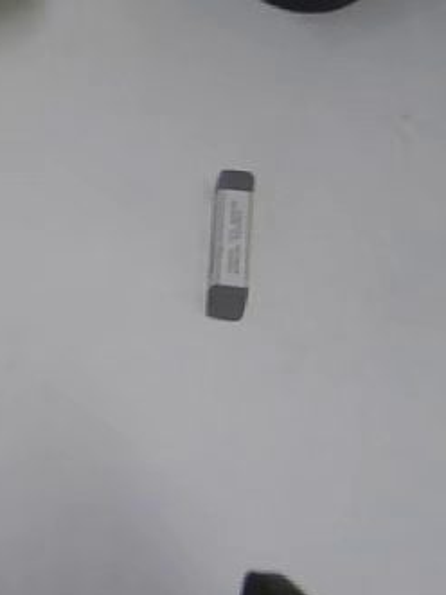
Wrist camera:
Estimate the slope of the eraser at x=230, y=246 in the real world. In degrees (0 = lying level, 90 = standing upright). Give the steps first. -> Ends: upper x=234, y=171; lower x=226, y=319
Axis, lower to upper (right, down, forward): [0.04, -0.93, 0.37]
Up: [0.26, -0.39, -0.89]
Result: 2 deg
